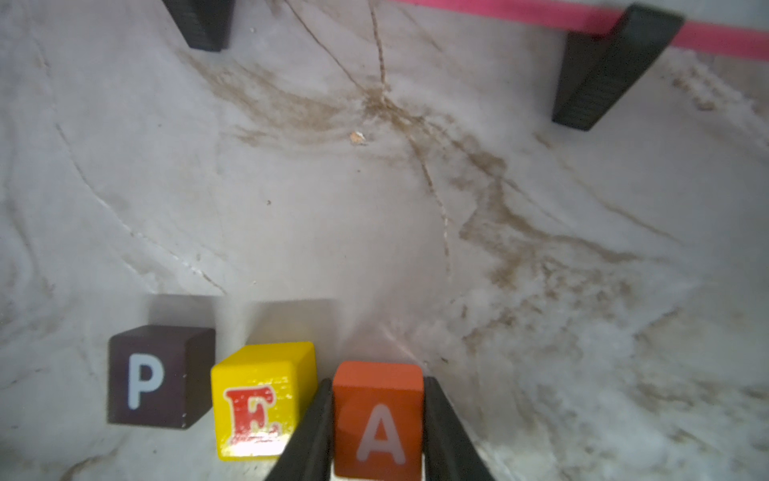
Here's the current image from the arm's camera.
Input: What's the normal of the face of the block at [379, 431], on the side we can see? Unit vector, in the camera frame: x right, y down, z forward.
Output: [-0.04, -0.06, -1.00]
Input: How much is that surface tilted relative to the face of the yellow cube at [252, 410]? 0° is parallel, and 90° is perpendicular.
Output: 2 degrees
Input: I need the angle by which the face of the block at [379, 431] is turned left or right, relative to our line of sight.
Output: Left by 4 degrees
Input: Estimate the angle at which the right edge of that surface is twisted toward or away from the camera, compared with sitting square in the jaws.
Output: Toward by 3 degrees
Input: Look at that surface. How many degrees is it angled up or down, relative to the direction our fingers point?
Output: Up by 30 degrees
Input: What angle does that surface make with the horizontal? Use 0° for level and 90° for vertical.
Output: 4 degrees
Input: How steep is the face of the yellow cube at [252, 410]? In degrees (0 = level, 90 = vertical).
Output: 2 degrees
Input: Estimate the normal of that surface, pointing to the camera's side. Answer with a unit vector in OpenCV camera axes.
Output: [-0.05, -0.04, -1.00]
